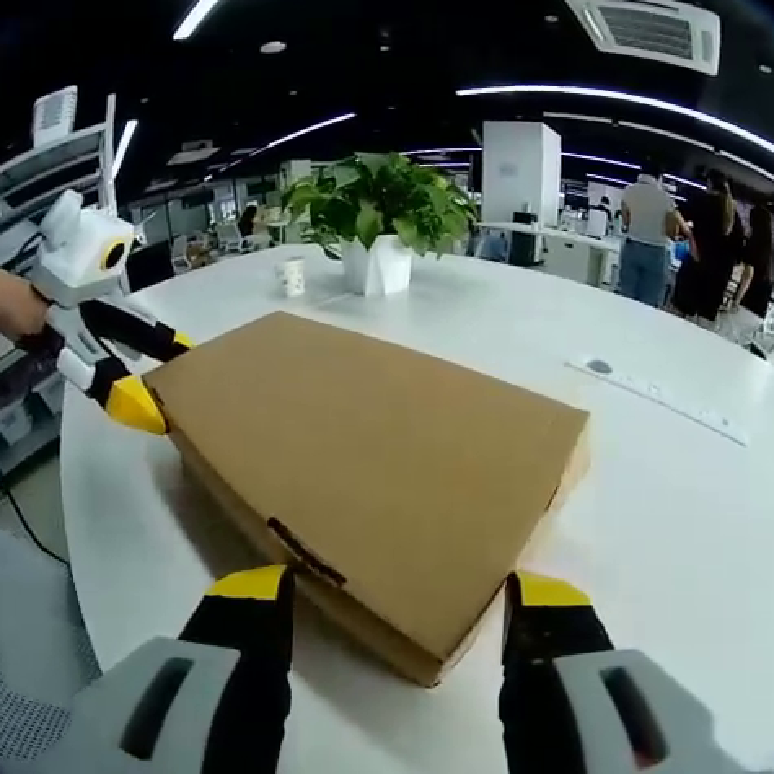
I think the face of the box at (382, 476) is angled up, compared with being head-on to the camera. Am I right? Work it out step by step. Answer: Normal (right, down, forward): (-0.04, -0.85, -0.52)
Result: yep
